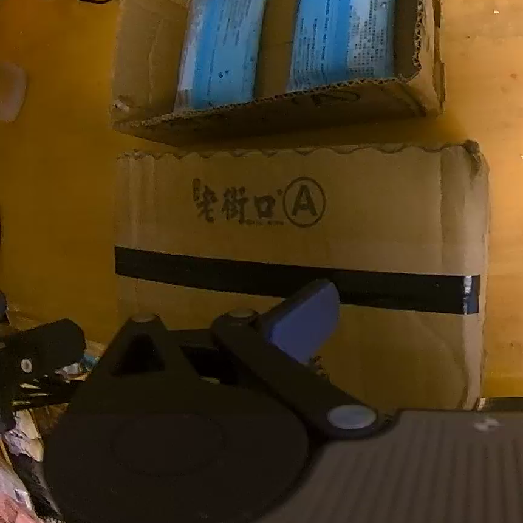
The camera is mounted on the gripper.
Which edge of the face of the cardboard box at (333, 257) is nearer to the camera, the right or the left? The right edge
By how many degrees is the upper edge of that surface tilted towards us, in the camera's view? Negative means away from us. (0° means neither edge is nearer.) 8
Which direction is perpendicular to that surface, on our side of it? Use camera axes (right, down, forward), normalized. (-0.53, 0.13, -0.84)
